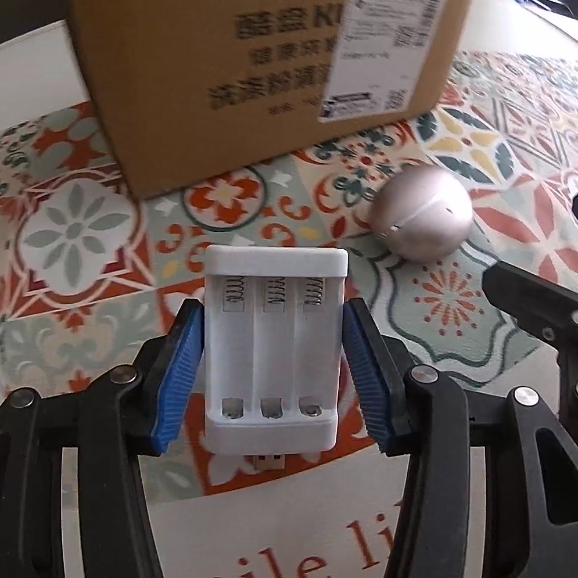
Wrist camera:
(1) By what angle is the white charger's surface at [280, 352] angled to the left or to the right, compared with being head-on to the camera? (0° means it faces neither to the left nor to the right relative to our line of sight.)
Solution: To the right by 4 deg
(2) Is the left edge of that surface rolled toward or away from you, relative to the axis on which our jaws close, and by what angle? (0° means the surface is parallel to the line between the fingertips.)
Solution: Toward me by 2 deg
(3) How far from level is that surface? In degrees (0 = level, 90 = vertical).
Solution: 23 deg
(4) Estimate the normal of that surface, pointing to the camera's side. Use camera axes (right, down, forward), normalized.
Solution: [0.09, -0.05, -0.99]
